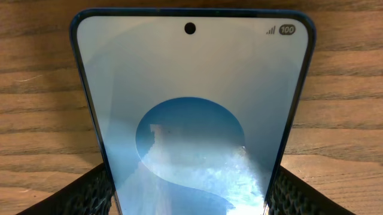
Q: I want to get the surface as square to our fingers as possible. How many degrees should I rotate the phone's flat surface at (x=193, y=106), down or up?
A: Turn it up by 1°
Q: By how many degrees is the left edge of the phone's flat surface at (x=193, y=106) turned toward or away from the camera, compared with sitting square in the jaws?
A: Away by 1°
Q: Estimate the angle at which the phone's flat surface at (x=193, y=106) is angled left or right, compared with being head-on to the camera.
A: Left by 1°
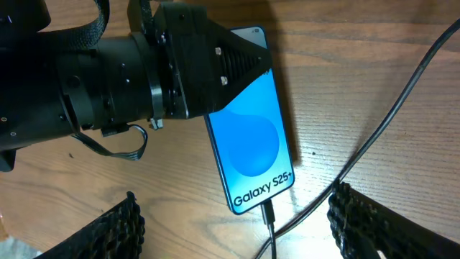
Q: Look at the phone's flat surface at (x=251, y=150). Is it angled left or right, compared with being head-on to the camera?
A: Right
